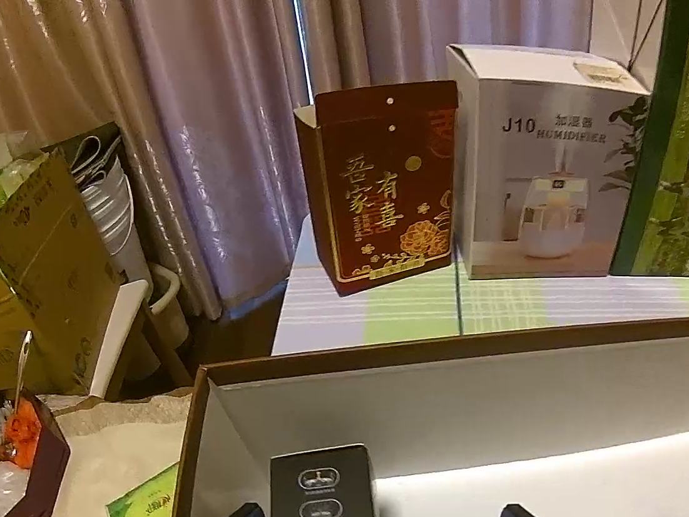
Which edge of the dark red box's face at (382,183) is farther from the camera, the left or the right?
right
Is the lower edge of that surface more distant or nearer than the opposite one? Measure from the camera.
more distant
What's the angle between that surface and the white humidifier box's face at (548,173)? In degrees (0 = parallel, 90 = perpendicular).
16 deg
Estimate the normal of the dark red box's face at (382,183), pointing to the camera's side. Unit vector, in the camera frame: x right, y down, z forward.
(0.25, 0.51, -0.82)
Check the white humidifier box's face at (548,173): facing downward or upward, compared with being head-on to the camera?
down
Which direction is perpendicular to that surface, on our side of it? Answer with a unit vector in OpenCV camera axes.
(-0.02, 0.59, -0.81)
